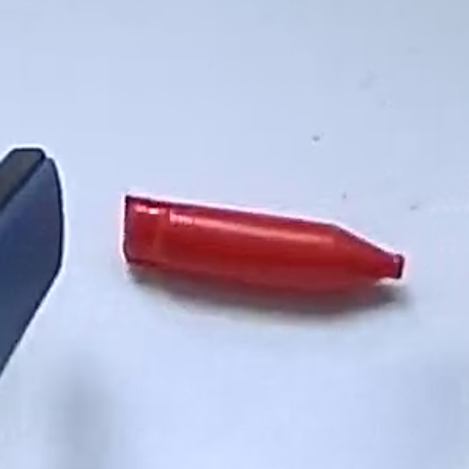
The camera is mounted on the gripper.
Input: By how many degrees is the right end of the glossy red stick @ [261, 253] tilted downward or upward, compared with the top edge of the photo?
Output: down by 8 degrees
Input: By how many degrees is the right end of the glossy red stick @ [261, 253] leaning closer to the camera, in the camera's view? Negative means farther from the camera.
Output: 6
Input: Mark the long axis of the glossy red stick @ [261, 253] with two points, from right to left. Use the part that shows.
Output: [403, 271] and [119, 232]
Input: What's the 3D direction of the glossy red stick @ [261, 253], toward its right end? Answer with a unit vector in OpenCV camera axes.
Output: (0.98, 0.14, -0.13)
